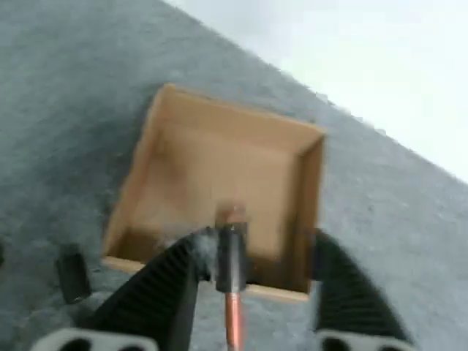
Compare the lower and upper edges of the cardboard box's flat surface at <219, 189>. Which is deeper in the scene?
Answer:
the upper edge
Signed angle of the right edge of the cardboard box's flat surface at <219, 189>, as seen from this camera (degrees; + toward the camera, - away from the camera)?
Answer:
-9
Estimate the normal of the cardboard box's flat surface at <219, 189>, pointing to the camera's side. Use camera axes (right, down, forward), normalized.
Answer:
[0.19, -0.38, -0.90]
